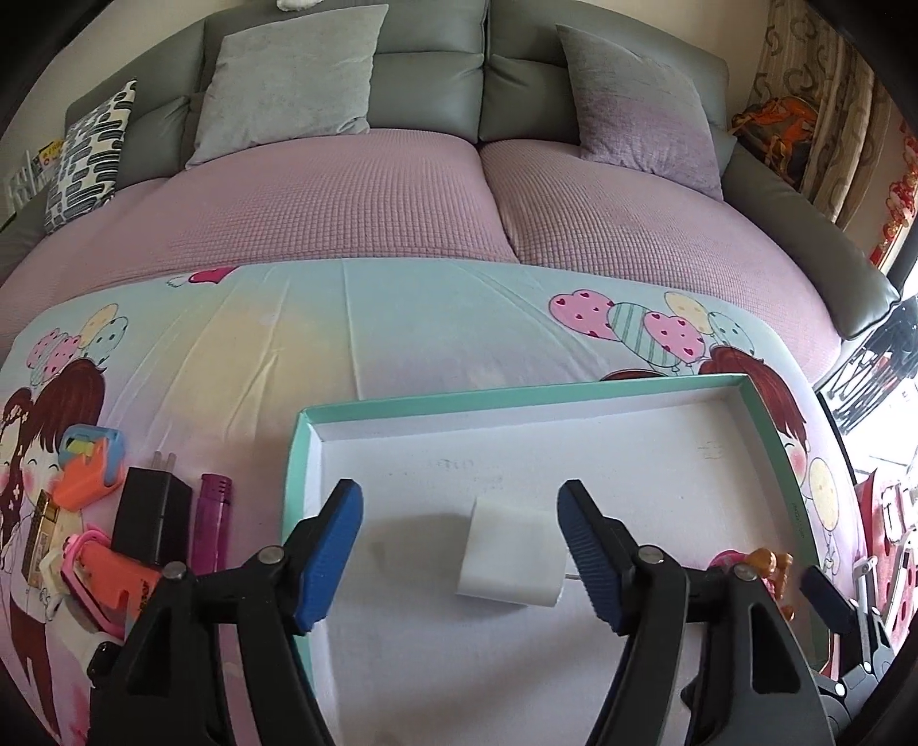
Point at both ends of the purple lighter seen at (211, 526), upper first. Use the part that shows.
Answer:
(219, 474) and (206, 578)
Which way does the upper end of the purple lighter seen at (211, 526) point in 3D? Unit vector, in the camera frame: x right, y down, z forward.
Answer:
[-0.02, -0.84, 0.54]
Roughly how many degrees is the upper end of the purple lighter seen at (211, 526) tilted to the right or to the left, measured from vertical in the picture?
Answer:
right by 7 degrees
